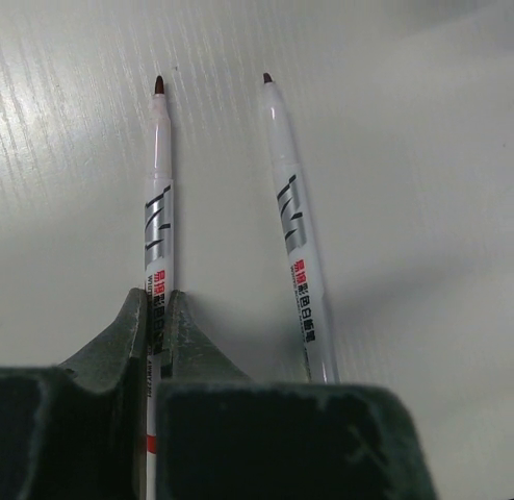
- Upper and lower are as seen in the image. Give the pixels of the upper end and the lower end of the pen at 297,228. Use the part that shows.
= 268,72 and 325,383
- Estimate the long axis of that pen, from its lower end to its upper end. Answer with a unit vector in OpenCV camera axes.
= x=-0.19, y=-0.98, z=-0.11
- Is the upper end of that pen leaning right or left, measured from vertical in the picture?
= Left
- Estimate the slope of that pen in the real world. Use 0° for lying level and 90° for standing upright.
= 1 deg
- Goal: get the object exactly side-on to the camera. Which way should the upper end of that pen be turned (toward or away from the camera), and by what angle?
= Turn it away from the camera by 5 deg
